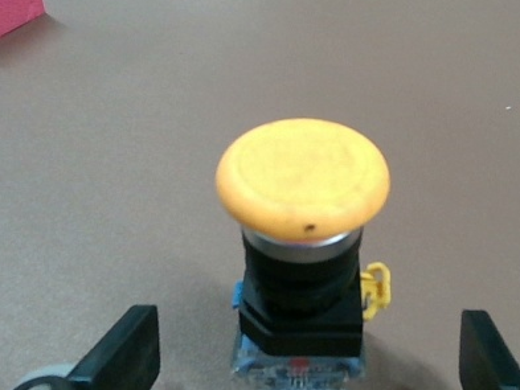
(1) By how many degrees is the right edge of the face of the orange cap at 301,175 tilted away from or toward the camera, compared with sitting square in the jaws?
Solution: 4 degrees away
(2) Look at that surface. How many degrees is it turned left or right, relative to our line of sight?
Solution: 0 degrees
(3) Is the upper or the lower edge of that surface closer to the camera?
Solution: lower
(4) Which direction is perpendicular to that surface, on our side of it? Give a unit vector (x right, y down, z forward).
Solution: (-0.05, -0.71, -0.70)
